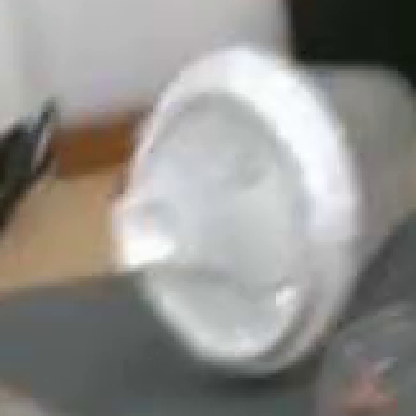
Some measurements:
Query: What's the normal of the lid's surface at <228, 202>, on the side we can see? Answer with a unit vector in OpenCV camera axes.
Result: x=-0.50, y=0.09, z=-0.86
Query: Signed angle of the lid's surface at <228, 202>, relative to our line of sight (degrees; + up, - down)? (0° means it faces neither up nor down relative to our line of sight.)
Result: -6
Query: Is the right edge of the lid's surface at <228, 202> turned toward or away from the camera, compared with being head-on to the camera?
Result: Toward
